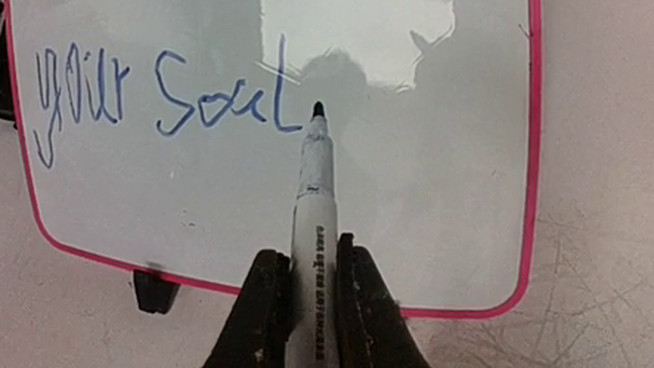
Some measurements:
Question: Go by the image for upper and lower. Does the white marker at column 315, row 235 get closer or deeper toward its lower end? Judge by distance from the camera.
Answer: Closer

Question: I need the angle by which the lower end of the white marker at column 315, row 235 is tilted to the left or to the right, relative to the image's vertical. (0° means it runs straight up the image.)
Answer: Left by 2°

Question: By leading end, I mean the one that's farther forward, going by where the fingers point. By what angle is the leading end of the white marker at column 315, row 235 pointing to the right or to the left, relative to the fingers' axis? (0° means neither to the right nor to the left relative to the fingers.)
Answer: Right by 2°

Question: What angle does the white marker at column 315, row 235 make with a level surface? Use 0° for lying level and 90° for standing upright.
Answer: 15°

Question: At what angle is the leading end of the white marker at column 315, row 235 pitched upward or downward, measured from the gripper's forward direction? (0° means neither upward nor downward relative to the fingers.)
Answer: Down by 4°

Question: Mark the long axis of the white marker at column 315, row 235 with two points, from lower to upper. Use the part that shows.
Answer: column 310, row 367 and column 319, row 102

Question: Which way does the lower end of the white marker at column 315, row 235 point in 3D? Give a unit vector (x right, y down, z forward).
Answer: (0.00, 0.66, -0.75)

